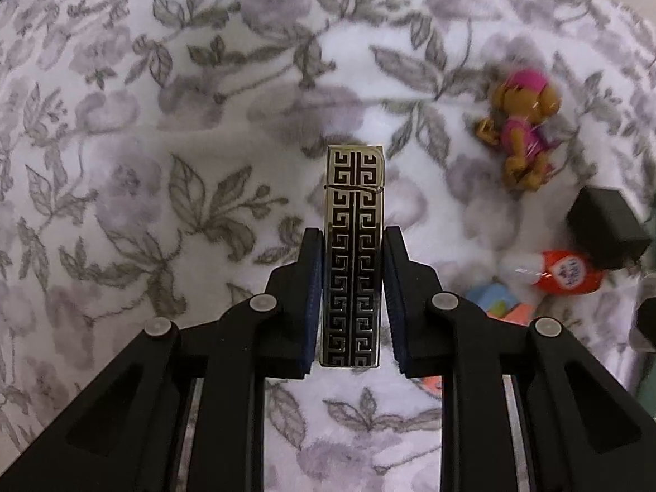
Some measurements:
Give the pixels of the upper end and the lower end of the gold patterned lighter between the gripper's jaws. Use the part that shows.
(x=357, y=145) and (x=347, y=366)

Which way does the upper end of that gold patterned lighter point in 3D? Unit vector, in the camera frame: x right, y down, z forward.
x=0.05, y=-1.00, z=0.02

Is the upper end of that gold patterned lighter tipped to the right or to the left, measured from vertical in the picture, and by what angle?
3° to the right

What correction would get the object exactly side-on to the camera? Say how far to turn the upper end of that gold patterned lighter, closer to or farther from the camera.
0°

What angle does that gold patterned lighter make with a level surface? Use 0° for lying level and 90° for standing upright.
4°

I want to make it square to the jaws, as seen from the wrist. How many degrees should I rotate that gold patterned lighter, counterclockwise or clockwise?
turn it 3° counterclockwise

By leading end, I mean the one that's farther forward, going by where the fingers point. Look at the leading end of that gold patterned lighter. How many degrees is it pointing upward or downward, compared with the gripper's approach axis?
57° upward

